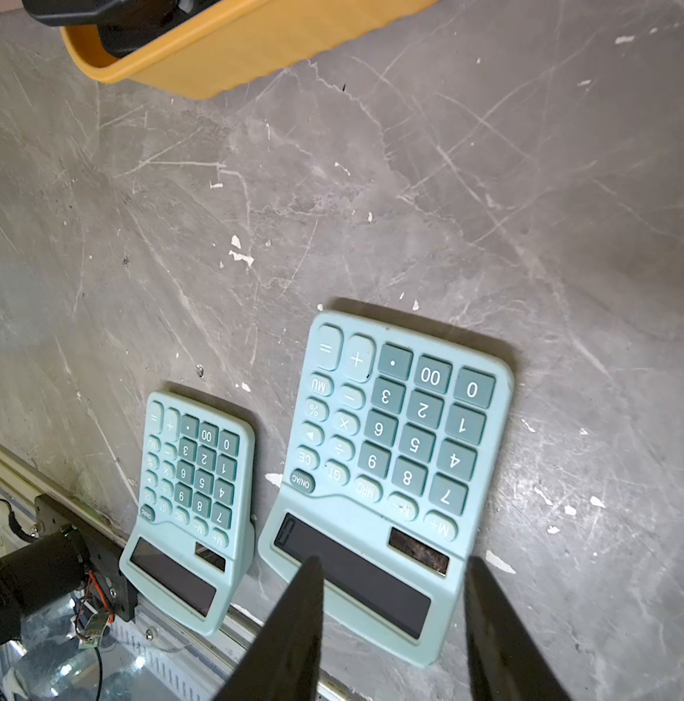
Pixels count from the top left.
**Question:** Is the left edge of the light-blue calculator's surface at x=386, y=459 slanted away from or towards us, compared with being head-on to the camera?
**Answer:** Away from us

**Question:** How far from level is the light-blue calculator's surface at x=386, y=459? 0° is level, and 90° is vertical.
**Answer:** 8°

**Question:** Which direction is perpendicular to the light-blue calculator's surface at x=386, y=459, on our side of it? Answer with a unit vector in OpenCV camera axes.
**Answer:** [-0.55, 0.00, -0.84]

